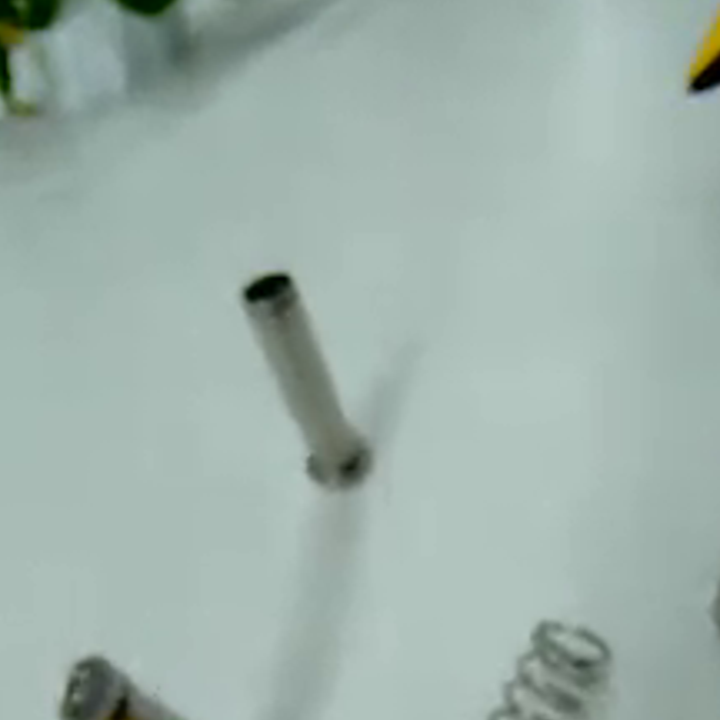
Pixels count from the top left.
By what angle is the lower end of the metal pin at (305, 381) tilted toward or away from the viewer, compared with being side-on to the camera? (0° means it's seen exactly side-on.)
Away by 42 degrees
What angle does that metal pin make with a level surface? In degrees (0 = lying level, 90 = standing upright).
89 degrees
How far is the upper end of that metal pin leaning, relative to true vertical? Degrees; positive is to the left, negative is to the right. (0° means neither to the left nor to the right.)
0
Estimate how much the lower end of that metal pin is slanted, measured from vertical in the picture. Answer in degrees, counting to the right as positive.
22
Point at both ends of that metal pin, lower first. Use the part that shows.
(348, 486) and (264, 275)
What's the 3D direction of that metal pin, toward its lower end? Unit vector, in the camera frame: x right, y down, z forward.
(0.23, 0.73, 0.65)
